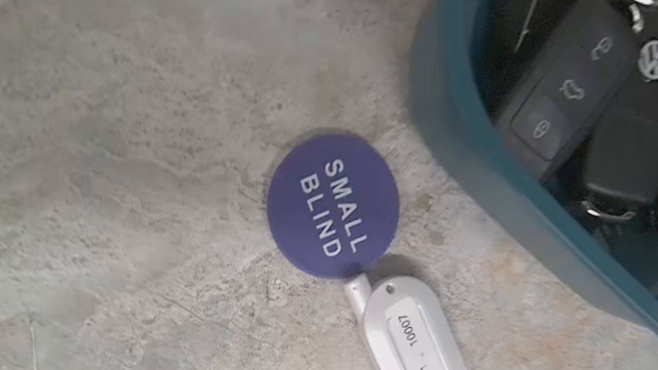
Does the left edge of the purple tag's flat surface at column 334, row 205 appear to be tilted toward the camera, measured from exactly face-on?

yep

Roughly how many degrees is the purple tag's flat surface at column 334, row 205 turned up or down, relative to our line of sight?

2° up

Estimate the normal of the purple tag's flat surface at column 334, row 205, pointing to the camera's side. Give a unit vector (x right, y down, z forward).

x=0.14, y=-0.07, z=-0.99

